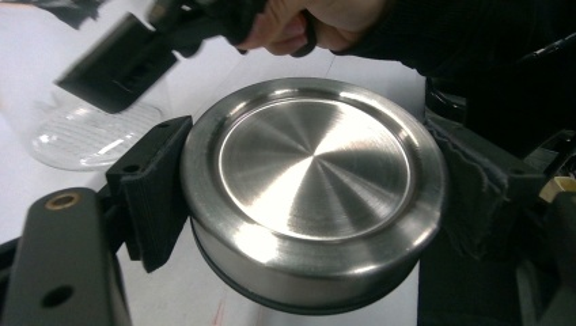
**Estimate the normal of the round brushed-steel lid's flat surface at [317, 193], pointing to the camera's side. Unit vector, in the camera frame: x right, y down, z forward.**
[0.01, -0.64, -0.77]

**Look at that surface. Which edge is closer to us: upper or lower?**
lower

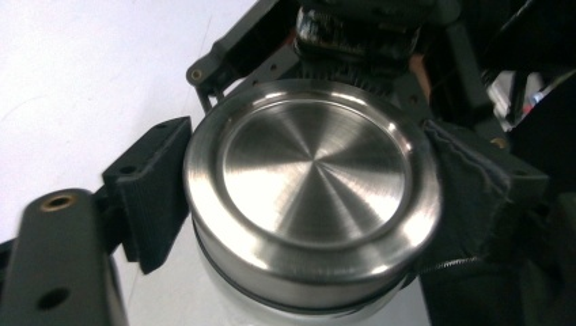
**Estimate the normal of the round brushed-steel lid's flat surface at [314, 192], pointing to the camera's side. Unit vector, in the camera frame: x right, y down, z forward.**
[0.06, -0.56, -0.83]

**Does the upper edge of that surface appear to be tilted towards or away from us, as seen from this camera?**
away

